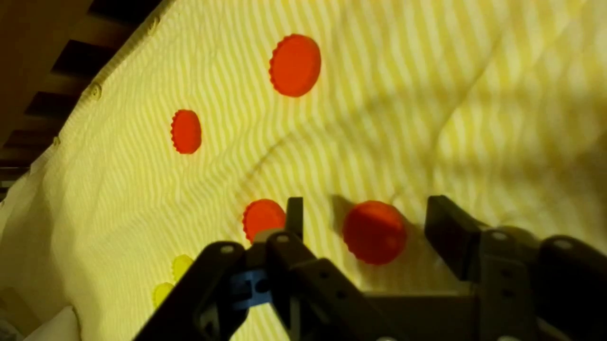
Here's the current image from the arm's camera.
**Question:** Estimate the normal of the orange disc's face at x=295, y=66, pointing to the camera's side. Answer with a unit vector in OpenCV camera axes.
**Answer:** [-0.61, 0.08, -0.78]

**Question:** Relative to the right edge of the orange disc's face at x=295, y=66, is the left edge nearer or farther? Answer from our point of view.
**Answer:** farther

